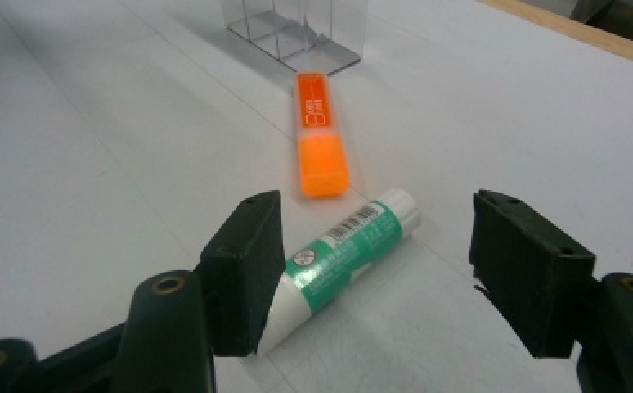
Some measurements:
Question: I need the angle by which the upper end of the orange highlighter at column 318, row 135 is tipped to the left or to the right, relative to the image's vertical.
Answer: 8° to the left

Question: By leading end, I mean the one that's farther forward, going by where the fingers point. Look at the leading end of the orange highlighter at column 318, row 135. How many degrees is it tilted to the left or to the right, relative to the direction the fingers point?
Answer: 10° to the left

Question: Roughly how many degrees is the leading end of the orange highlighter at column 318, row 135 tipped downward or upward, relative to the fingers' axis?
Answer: 31° upward

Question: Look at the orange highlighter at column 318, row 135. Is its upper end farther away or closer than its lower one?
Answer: farther away

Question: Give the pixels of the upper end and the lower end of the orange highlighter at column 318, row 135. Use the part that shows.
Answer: column 309, row 71 and column 327, row 195

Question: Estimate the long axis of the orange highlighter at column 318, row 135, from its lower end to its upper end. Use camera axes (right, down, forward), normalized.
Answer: [-0.09, -0.75, 0.66]

